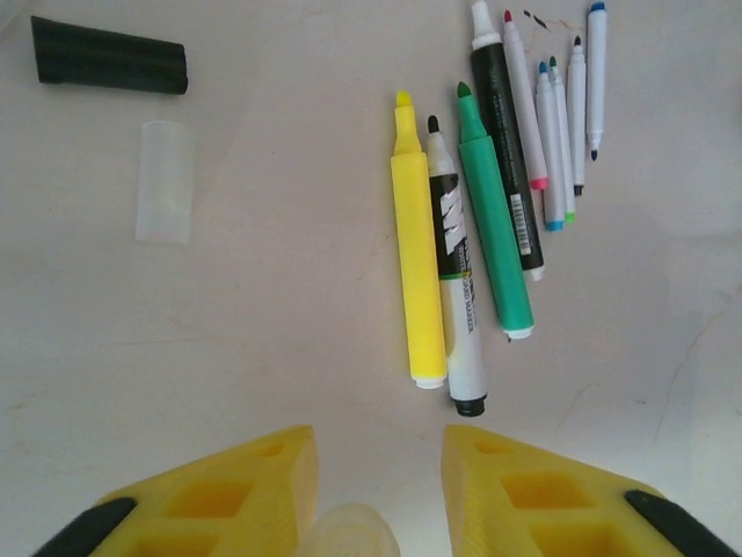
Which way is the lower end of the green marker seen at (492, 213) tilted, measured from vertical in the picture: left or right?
Right.
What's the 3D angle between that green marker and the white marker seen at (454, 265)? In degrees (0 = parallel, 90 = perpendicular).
9 degrees.
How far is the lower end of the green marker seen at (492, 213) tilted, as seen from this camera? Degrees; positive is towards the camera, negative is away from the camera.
-7
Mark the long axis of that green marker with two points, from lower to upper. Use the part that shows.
(520, 338) and (461, 82)
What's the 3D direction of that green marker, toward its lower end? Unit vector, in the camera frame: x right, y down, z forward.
x=0.27, y=0.95, z=0.18
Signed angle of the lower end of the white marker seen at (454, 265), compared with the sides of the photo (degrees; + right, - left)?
7
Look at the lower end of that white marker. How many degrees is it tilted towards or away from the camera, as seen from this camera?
Away from the camera by 7 degrees.
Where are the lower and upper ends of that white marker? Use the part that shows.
(471, 416) and (436, 115)
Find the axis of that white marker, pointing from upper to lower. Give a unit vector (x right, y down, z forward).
x=0.14, y=0.98, z=0.11
